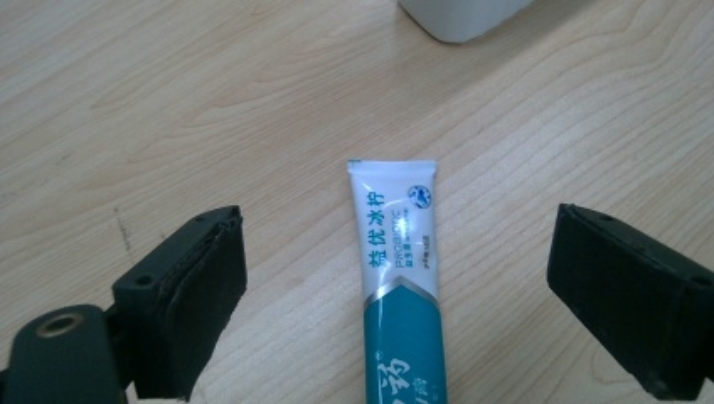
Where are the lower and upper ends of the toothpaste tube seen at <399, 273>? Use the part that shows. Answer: <405, 403> and <393, 157>
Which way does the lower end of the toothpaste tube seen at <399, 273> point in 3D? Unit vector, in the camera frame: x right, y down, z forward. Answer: x=0.00, y=0.91, z=-0.42
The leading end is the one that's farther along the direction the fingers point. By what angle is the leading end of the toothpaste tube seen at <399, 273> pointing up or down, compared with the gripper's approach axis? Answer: 48 degrees up
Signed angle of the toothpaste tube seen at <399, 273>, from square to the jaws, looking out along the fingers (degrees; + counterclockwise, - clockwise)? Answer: 0
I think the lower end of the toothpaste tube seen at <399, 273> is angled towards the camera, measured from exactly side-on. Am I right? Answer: yes
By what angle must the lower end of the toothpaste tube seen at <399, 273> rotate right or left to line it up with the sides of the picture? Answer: turn it 3 degrees left
